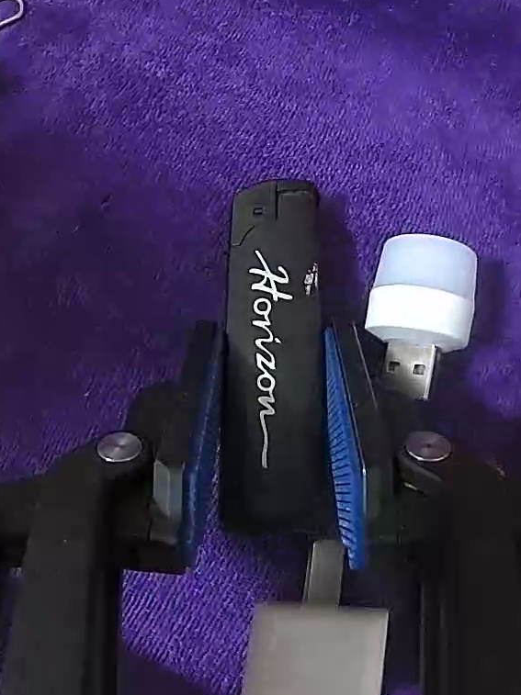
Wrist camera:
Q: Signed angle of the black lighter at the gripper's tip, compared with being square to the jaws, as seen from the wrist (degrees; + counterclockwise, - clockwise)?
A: -1
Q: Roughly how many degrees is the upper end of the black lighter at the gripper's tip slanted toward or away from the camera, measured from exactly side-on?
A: 7 degrees away
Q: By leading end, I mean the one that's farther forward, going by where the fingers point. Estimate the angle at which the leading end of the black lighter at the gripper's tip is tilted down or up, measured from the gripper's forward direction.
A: 52 degrees up
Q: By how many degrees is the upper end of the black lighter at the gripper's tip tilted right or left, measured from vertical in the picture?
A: 1 degree right
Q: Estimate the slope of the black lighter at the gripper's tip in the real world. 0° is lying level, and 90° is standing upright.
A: 1 degree
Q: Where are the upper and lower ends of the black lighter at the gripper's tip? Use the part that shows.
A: 277,181 and 270,538
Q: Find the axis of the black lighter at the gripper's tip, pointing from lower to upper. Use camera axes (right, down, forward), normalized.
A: (0.03, -0.99, 0.13)
